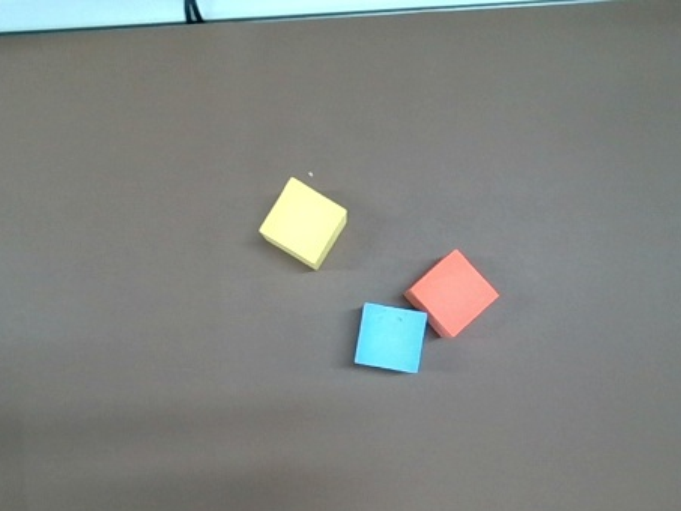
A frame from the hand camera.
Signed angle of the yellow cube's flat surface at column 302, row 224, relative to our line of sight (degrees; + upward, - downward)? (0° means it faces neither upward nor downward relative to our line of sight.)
10
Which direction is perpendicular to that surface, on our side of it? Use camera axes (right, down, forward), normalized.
x=-0.02, y=-0.13, z=-0.99
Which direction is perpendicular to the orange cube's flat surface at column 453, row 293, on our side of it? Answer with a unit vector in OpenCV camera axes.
x=-0.03, y=-0.13, z=-0.99
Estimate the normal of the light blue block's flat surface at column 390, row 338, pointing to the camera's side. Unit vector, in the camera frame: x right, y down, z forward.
x=-0.05, y=-0.14, z=-0.99
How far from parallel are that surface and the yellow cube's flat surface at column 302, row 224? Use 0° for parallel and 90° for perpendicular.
2 deg
